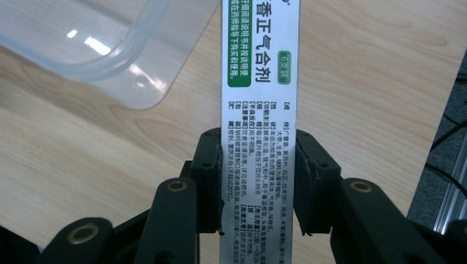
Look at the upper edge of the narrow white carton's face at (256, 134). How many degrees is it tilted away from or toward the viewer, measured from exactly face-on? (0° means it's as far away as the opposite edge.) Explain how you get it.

Normal (right, down, forward): [-0.03, 0.03, -1.00]
Result: 2° toward the viewer

